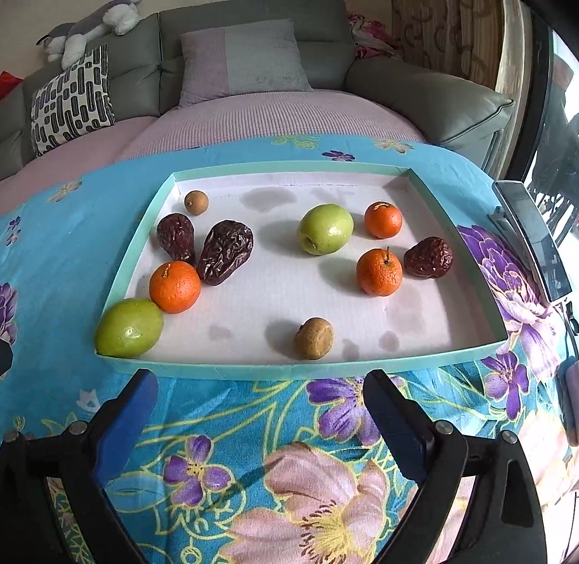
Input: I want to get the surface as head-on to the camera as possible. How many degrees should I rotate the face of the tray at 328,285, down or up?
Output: turn it down by 38°
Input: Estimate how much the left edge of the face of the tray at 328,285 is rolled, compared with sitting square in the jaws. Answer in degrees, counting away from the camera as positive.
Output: 5
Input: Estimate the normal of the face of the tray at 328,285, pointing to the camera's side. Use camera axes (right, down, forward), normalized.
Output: x=0.01, y=-0.62, z=-0.78
